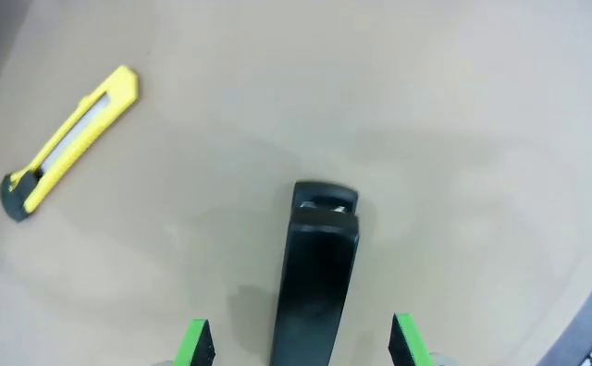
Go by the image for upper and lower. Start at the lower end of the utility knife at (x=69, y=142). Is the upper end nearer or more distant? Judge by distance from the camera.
nearer
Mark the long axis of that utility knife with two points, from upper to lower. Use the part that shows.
(x=138, y=75) and (x=10, y=217)
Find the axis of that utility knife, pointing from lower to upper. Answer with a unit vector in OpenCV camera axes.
(0.84, -0.53, -0.11)
